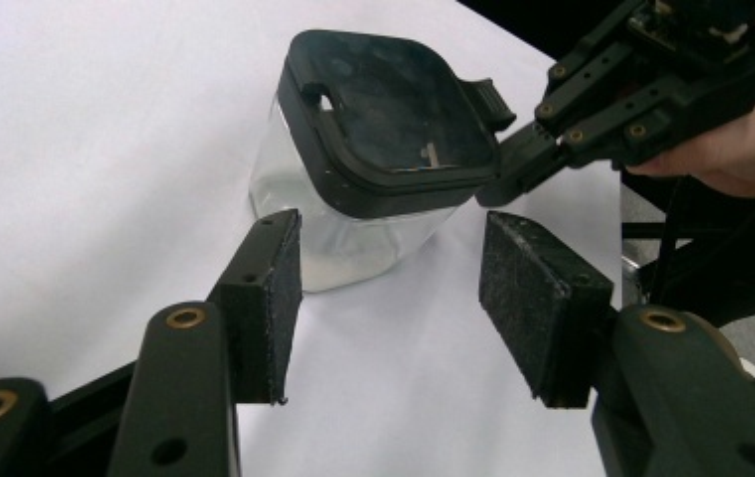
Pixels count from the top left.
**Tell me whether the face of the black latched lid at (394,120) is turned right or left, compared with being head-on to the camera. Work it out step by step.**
Normal (right, down, forward): (0.38, -0.46, -0.80)
Result: right

